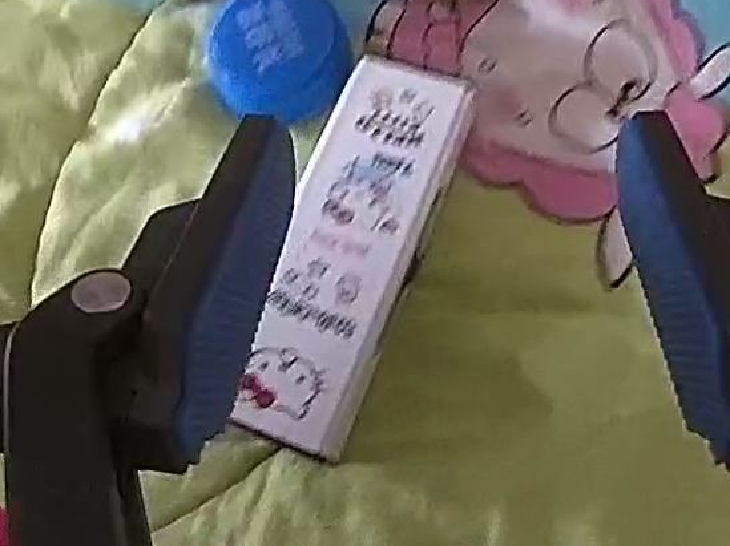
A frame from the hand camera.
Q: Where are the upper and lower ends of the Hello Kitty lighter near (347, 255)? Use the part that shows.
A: (414, 64) and (280, 444)
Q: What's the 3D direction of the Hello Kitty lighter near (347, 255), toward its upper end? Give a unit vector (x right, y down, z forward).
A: (0.31, -0.92, 0.23)
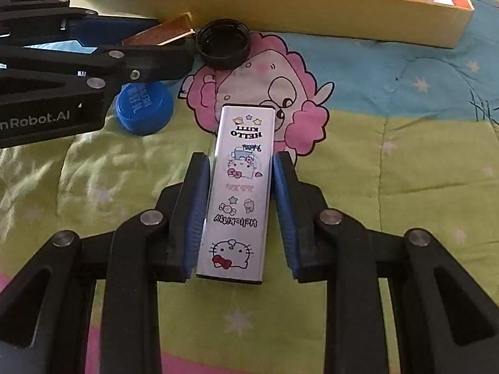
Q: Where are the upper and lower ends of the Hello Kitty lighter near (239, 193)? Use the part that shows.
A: (249, 105) and (228, 281)
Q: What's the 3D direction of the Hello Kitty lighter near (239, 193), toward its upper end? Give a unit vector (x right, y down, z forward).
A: (0.10, -0.96, 0.28)
